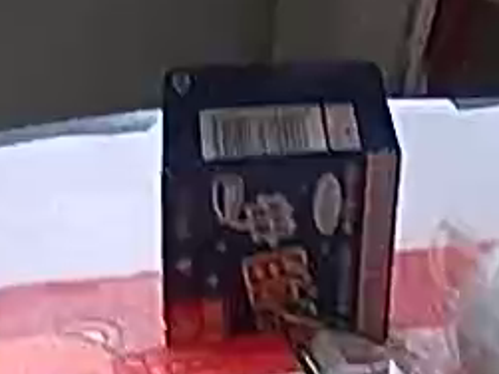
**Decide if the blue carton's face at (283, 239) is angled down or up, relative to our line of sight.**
down

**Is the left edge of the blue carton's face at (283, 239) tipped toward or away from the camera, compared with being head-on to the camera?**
toward the camera

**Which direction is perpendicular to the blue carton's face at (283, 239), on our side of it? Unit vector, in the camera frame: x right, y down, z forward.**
[0.13, 0.43, -0.89]

